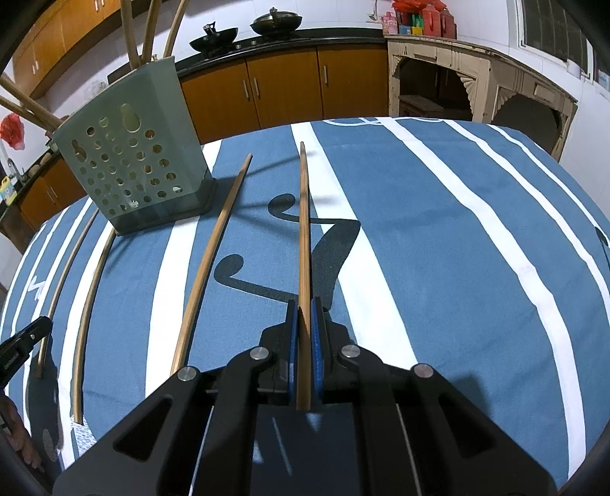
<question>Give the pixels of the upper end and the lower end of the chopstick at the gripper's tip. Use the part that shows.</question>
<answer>(304,141) and (305,410)</answer>
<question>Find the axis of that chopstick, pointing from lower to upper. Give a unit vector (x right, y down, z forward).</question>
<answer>[-0.01, -0.75, 0.66]</answer>
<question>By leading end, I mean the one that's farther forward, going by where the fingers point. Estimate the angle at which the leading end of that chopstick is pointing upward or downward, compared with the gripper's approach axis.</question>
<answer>Upward by 34°</answer>
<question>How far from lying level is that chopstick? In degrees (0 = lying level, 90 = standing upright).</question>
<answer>2°</answer>
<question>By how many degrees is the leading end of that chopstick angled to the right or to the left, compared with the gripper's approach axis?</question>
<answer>0°</answer>
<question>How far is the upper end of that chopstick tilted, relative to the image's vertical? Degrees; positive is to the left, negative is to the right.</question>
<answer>0</answer>
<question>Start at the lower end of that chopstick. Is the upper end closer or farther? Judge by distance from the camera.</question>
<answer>Farther</answer>
